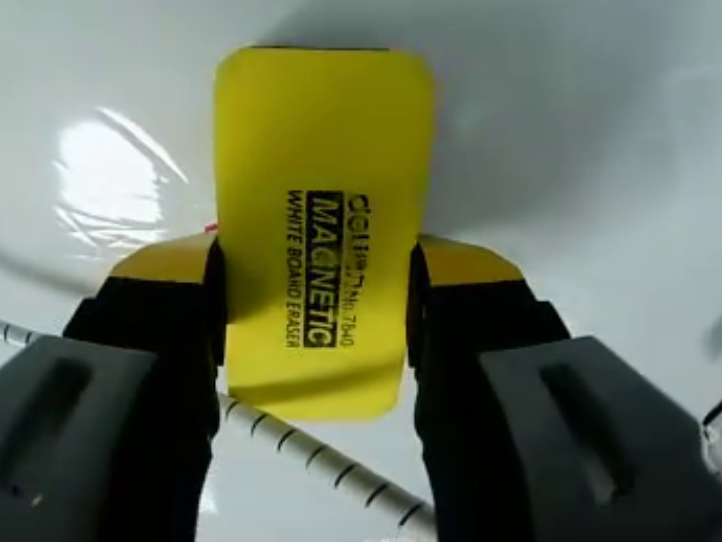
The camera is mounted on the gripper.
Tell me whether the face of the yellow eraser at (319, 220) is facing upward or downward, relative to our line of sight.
down

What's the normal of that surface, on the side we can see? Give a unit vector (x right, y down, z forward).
(0.11, 0.43, -0.89)

